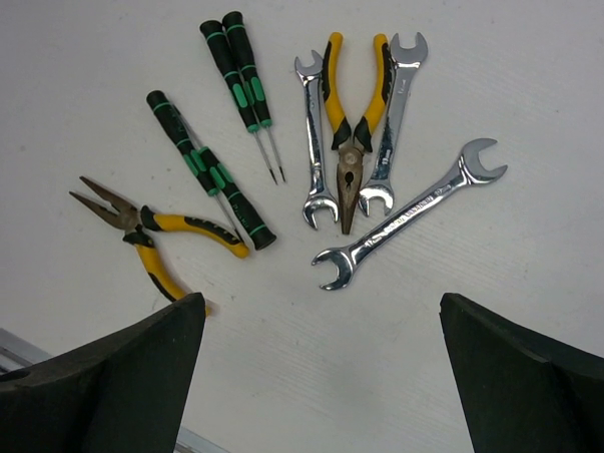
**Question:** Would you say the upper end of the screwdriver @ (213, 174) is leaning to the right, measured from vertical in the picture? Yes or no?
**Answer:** No

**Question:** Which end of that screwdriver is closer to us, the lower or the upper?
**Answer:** Lower

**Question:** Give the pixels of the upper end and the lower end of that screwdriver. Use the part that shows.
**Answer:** (147, 95) and (271, 243)

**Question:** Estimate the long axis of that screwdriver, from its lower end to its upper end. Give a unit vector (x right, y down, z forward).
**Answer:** x=-0.64, y=-0.75, z=0.15

